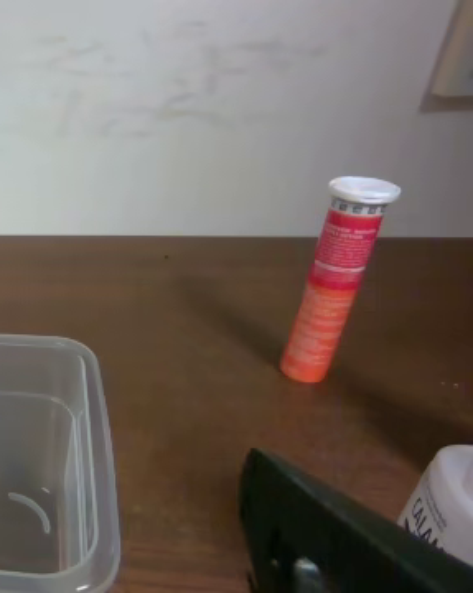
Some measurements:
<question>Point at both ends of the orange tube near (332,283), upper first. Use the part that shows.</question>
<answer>(366,178) and (300,381)</answer>
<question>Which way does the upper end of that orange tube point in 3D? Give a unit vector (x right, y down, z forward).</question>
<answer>[0.16, -0.85, -0.51]</answer>
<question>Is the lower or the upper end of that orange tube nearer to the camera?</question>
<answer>upper</answer>
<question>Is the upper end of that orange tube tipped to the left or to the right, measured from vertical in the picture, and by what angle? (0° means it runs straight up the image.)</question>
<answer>18° right</answer>
